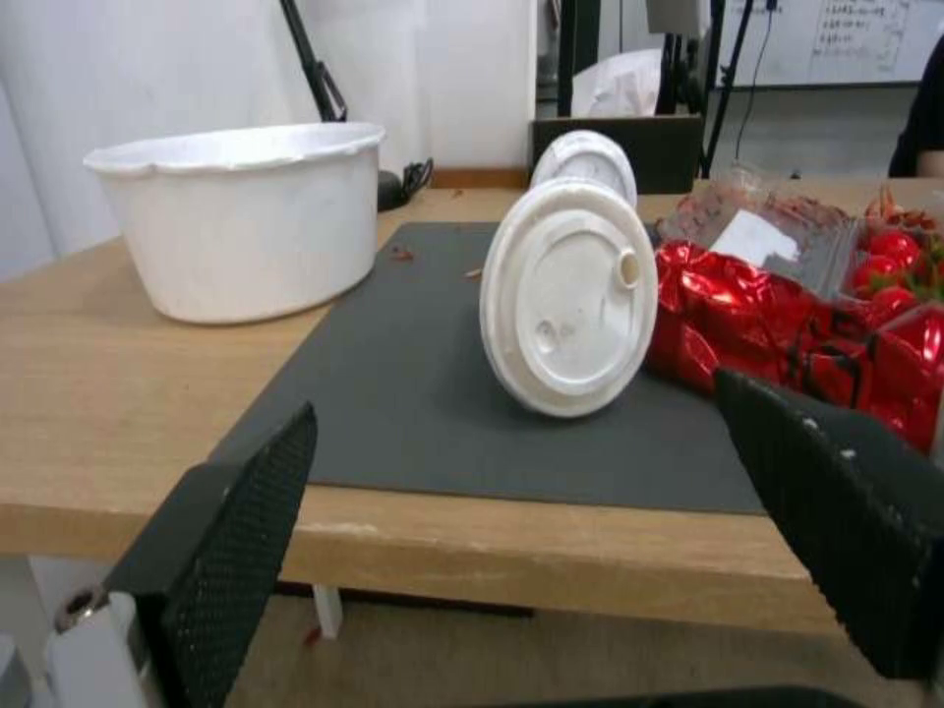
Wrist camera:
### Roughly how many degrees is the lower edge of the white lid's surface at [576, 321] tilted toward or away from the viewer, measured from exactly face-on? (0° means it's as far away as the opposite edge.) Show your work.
Normal (right, down, forward): [0.14, 0.21, -0.97]
Result: 10° away from the viewer

